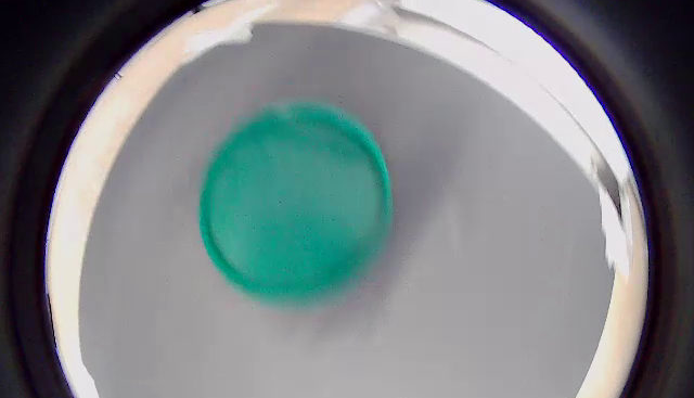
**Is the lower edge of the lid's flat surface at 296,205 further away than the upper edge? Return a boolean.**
false

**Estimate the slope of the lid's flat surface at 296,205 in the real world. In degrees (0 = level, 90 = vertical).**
1°

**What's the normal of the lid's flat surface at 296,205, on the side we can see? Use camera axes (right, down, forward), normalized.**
(-0.02, -0.23, -0.97)

